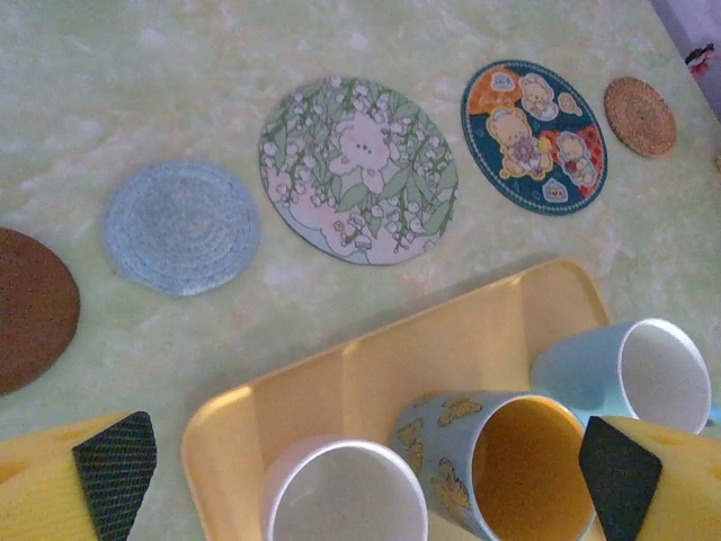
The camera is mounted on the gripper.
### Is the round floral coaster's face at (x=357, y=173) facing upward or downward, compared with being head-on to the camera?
Up.

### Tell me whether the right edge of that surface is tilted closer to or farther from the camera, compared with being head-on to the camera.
Farther.

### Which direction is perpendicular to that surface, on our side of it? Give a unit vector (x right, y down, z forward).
(0.31, -0.26, -0.91)

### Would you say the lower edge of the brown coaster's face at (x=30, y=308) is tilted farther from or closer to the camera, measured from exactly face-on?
Closer.

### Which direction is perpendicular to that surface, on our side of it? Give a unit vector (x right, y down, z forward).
(0.33, -0.25, -0.91)

